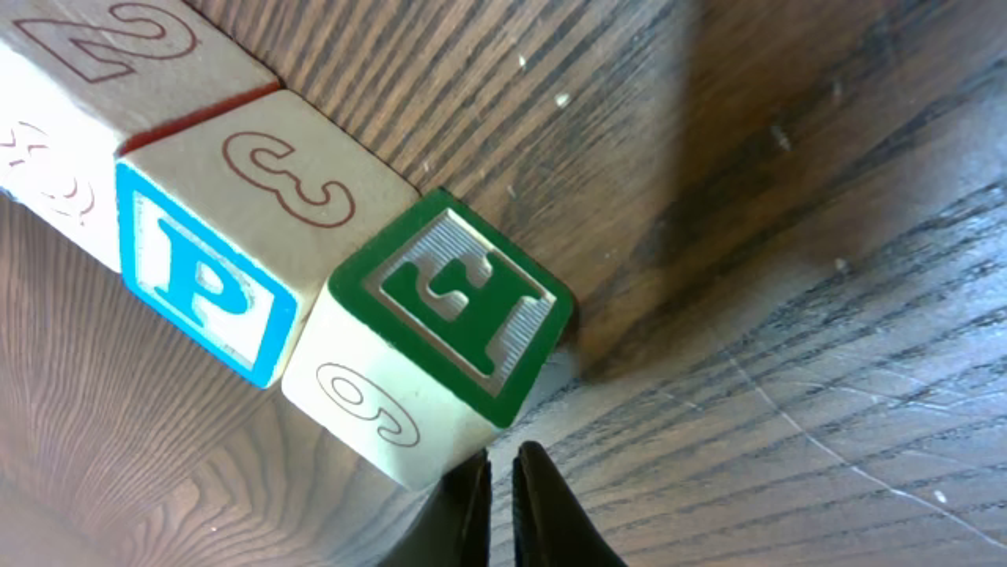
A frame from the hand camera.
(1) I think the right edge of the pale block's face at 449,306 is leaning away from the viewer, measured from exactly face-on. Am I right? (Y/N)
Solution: Y
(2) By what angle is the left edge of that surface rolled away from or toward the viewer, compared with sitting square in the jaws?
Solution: 21° toward the viewer
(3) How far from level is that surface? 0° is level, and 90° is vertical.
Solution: 75°
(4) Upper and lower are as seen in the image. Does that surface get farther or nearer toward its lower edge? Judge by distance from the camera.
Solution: Nearer
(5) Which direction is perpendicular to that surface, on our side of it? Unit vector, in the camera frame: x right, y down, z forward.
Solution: [0.36, -0.39, -0.85]
